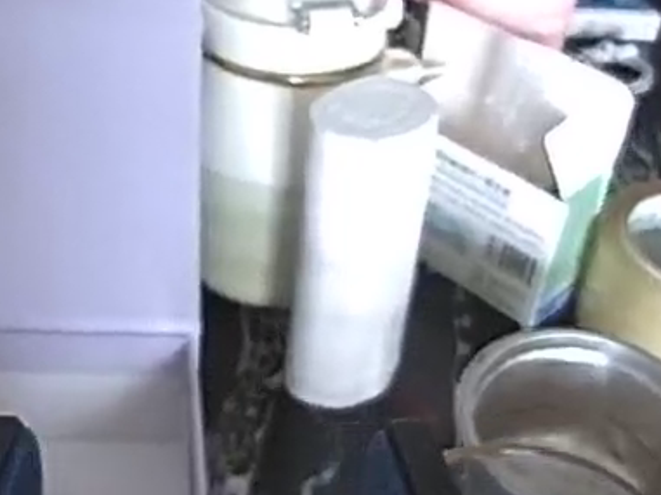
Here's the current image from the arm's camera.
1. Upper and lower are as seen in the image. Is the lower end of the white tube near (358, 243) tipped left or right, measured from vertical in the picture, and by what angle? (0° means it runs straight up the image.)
Left by 7°
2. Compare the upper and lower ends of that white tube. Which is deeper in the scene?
Lower
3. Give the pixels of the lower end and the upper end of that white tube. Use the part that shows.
(336, 409) and (378, 76)
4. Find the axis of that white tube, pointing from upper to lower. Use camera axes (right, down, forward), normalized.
[-0.09, 0.82, 0.56]
